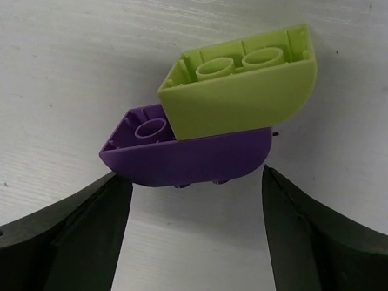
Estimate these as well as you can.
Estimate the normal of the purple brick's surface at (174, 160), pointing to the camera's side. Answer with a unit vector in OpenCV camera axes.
[-0.17, 0.66, -0.73]

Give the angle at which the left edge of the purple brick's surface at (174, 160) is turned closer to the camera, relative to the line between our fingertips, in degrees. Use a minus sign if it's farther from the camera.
-7

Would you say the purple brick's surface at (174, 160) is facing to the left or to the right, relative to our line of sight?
left

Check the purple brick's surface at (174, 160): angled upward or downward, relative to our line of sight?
down

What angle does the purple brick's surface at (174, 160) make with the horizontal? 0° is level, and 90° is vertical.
5 degrees

